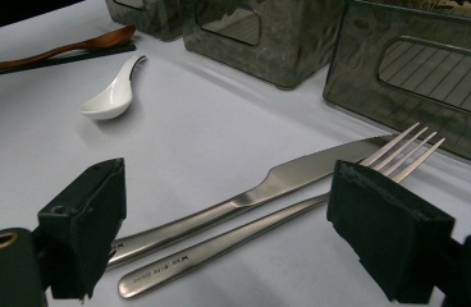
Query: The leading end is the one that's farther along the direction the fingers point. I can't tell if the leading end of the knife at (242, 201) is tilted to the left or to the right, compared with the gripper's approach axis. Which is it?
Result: to the right
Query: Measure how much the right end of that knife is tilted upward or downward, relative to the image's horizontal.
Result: upward by 25°
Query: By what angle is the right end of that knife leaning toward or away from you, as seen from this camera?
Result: away from me by 19°
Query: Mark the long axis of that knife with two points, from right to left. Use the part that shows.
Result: (387, 132) and (105, 265)
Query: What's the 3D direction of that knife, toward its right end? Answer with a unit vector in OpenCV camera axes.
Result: x=0.87, y=-0.38, z=0.30
